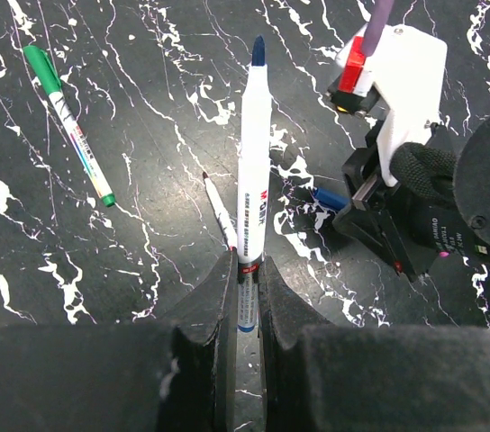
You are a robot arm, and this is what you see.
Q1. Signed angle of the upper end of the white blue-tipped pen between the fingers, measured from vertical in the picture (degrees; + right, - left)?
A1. 3

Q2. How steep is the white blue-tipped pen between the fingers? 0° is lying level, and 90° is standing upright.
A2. 41°

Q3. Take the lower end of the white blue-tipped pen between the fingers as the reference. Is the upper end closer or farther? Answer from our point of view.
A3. closer

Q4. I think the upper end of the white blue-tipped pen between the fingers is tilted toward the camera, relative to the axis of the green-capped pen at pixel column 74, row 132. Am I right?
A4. yes

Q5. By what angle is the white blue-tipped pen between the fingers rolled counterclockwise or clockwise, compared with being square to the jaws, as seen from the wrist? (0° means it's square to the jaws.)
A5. clockwise by 3°

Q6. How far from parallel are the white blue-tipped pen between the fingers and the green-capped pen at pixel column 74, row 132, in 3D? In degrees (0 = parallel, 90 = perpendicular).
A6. 46°

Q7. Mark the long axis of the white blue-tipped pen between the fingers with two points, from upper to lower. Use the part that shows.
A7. column 262, row 36 and column 245, row 331

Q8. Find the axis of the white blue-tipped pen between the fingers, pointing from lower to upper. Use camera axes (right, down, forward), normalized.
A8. x=0.03, y=-0.78, z=-0.62

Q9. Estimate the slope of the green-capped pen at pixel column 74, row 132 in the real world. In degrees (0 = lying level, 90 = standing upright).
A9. 1°

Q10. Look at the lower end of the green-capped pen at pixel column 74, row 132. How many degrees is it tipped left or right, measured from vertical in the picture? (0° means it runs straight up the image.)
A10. right by 27°

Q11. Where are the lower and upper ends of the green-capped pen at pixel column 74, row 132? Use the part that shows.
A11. column 111, row 206 and column 30, row 45

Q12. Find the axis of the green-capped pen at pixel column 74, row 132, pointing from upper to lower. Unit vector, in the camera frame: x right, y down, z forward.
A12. x=0.44, y=0.90, z=0.01

